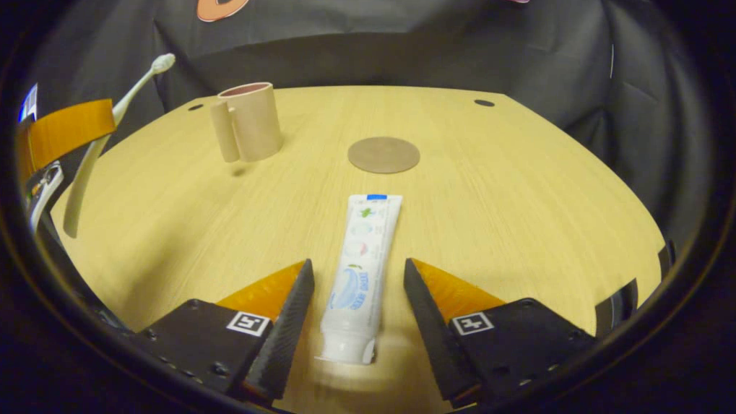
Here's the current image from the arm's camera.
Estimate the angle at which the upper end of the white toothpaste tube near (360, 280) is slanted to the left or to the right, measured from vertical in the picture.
11 degrees right
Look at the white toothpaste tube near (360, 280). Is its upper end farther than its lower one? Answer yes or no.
yes
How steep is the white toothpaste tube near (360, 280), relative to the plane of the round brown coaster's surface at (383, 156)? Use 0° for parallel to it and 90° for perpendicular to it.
1 degree
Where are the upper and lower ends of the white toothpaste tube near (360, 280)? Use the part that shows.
(375, 192) and (342, 362)
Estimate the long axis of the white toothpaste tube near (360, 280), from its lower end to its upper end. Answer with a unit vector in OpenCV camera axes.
x=0.13, y=-0.74, z=0.66
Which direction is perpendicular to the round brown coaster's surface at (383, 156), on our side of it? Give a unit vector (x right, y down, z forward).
x=0.01, y=-0.68, z=-0.73
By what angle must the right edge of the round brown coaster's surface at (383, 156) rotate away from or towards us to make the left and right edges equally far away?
turn it 4 degrees towards us
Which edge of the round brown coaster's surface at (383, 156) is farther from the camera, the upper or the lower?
upper
